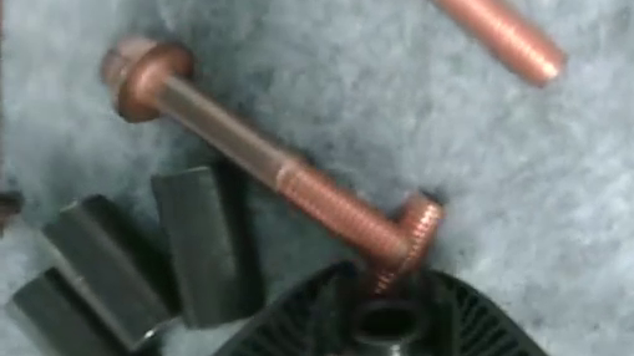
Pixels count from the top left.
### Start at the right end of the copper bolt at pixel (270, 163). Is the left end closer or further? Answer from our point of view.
Further.

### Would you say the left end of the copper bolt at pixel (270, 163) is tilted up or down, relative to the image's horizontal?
Up.

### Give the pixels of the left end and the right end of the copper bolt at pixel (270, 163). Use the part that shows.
(109, 51) and (409, 259)

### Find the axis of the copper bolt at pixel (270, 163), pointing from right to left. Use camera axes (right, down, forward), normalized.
(-0.81, -0.58, 0.07)

